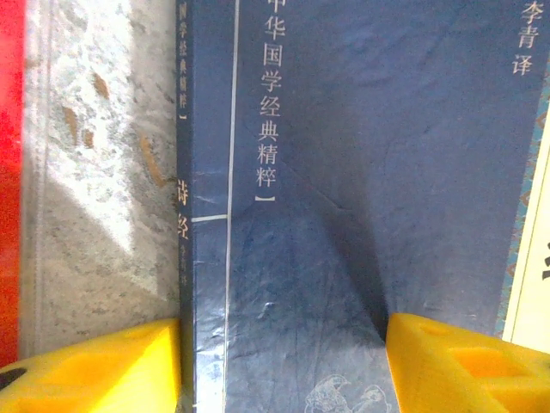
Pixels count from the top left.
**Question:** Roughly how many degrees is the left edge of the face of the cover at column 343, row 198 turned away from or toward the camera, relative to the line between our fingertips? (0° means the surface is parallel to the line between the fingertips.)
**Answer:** 16 degrees toward

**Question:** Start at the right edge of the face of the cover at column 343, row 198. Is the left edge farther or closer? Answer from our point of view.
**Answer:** closer

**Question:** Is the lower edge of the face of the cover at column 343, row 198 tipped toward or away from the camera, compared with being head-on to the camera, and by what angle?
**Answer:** 13 degrees away

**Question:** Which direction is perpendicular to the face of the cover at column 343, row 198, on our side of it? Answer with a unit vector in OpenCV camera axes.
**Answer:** [0.25, 0.22, -0.94]

